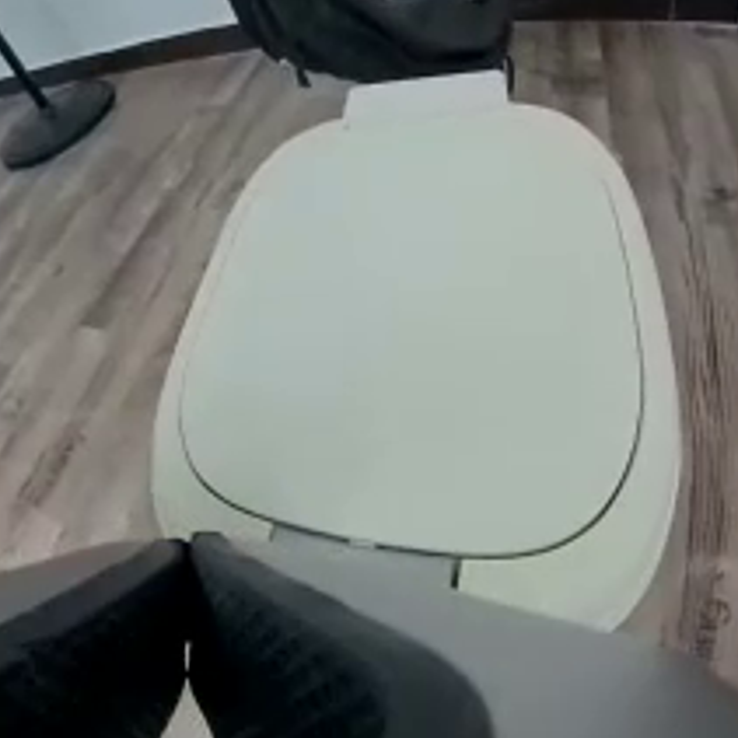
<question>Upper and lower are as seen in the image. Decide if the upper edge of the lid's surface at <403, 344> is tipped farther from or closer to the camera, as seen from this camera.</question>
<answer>farther</answer>
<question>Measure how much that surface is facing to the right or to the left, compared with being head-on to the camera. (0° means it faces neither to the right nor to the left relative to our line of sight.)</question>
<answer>left by 4 degrees</answer>
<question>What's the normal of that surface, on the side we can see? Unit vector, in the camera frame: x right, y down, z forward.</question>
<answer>x=-0.11, y=-0.47, z=-0.88</answer>
